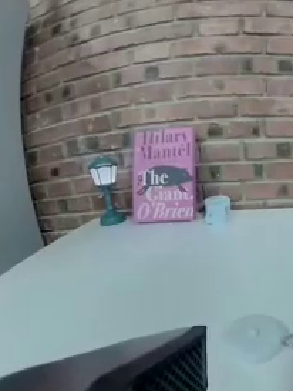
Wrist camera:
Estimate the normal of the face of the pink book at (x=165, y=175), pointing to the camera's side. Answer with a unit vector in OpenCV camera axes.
(-0.40, -0.11, -0.91)
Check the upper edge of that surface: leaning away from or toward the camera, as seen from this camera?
Away from the camera
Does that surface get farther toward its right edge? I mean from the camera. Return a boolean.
False
